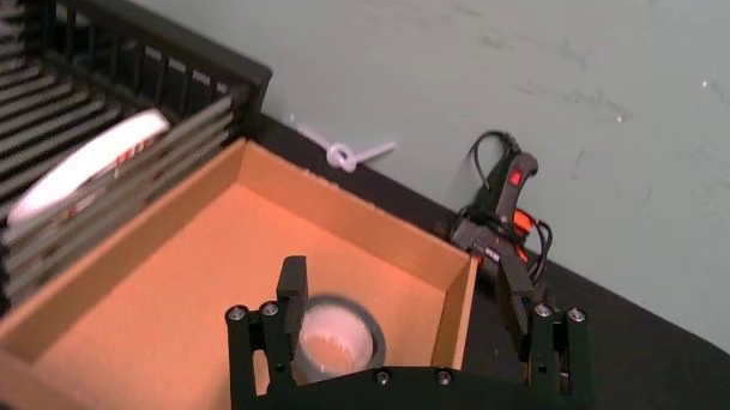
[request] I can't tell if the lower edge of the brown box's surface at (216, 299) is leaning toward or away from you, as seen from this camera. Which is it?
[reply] toward me
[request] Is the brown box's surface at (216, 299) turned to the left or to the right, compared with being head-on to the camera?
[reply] to the right
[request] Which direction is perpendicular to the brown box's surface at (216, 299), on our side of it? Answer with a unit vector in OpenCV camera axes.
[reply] x=0.32, y=-0.73, z=-0.60
